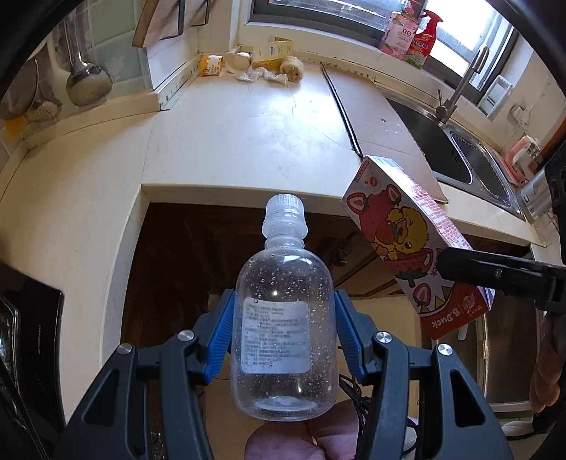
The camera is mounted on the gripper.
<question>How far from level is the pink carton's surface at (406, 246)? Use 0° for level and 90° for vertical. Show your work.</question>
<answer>Normal (right, down, forward): [-0.88, 0.14, -0.46]
Up: [0.14, -0.47, -0.87]
Result: 78°.</answer>
